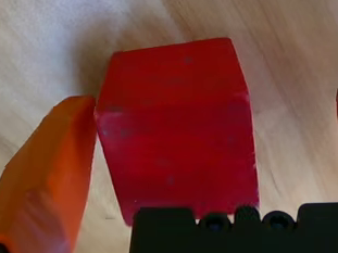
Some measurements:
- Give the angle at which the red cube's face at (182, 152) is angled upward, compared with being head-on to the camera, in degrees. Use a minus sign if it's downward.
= -34
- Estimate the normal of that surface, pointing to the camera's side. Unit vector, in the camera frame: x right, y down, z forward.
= (-0.03, 0.51, -0.86)
